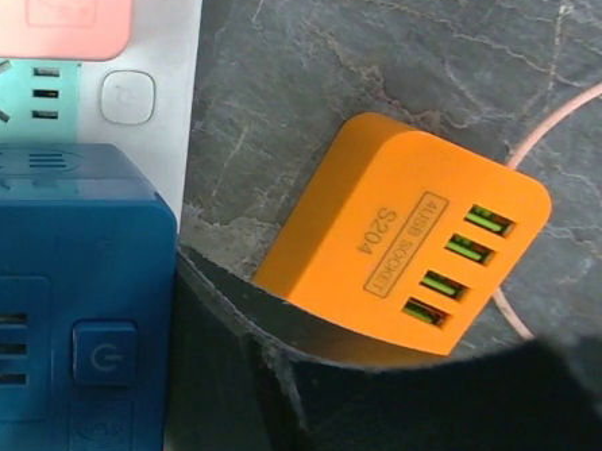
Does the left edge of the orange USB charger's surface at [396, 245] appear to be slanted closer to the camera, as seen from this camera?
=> yes
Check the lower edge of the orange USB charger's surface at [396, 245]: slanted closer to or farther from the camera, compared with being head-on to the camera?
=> farther from the camera
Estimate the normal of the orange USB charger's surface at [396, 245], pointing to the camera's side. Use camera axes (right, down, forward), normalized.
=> [0.26, 0.31, -0.91]
